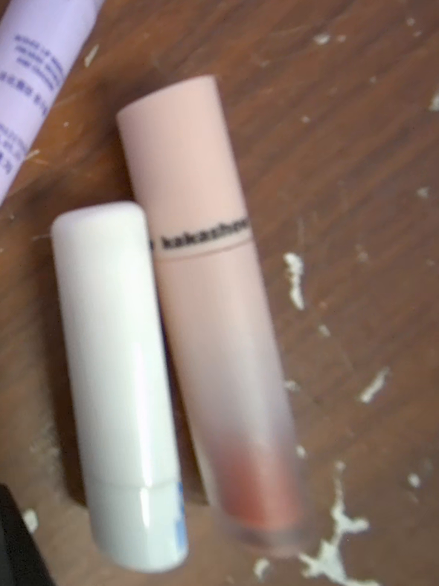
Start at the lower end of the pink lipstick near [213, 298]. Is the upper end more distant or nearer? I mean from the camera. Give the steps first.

Ends: upper [168, 86]; lower [262, 548]
Axis, lower to upper (right, down, forward): x=-0.15, y=-0.95, z=-0.28
Result: nearer

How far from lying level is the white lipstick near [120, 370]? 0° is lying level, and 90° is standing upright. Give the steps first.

Ends: upper [101, 204]; lower [141, 572]
Axis, lower to upper (right, down, forward): x=-0.07, y=-0.98, z=-0.16
Up: x=0.58, y=0.10, z=-0.81
Result: 0°

